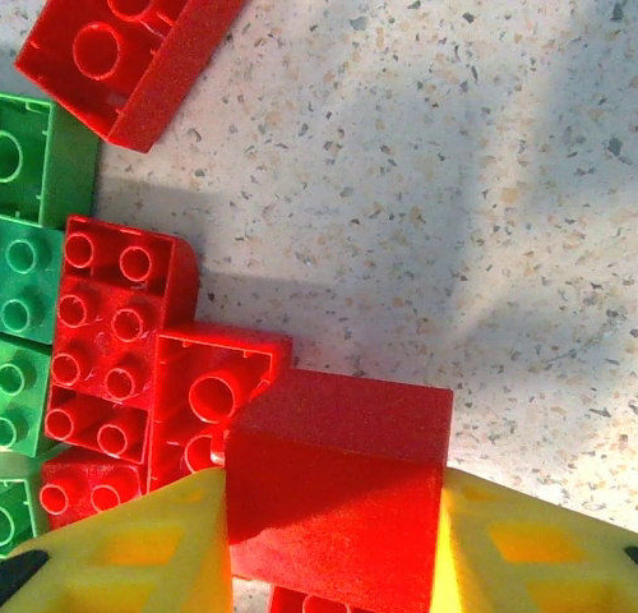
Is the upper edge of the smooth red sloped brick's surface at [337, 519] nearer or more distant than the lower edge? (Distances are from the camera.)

nearer

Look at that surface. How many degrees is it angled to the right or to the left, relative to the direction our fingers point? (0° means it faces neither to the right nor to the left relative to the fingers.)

13 deg left

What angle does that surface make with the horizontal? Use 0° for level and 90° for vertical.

5 deg

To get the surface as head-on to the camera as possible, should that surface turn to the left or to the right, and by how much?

turn it 14 deg right

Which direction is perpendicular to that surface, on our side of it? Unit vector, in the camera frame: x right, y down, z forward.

[-0.23, 0.19, -0.95]

